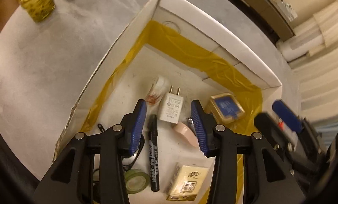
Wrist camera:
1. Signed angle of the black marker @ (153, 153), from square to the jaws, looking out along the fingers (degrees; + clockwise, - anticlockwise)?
-2
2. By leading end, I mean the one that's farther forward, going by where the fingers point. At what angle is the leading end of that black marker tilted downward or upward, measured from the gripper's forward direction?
55° upward.
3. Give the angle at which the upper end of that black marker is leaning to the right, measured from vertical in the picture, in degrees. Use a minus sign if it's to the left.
-3
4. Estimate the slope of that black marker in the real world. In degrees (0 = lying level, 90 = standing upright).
0°.
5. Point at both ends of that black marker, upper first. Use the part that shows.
(152, 114) and (155, 192)
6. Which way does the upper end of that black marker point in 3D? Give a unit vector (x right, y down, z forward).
x=-0.03, y=-1.00, z=0.09
